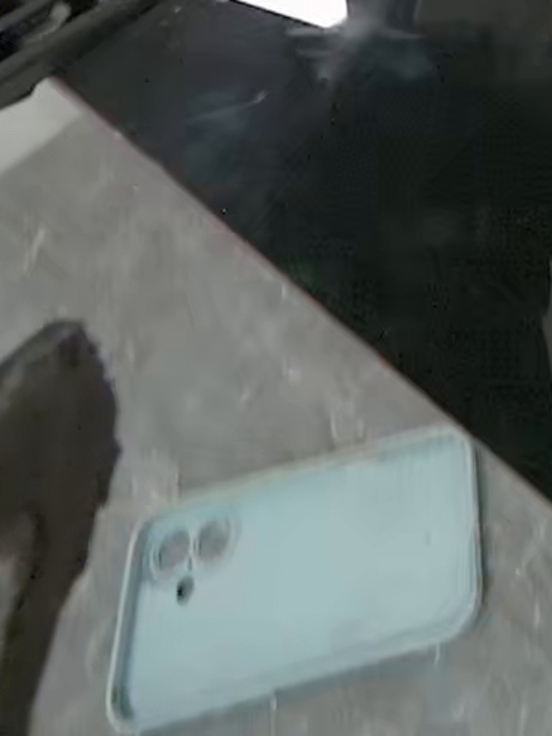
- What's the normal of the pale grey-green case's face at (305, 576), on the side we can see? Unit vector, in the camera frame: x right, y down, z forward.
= (-0.39, -0.46, -0.80)
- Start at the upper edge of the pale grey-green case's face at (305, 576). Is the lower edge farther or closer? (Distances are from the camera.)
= Closer.
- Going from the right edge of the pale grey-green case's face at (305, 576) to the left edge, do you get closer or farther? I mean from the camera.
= Farther.
